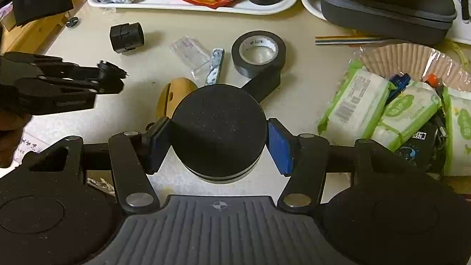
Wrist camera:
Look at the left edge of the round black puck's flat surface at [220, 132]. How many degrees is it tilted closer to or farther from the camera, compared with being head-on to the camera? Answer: farther from the camera by 5°
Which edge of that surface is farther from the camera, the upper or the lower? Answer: the upper edge
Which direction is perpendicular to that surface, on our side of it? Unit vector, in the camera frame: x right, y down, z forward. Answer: [-0.03, -0.29, -0.96]
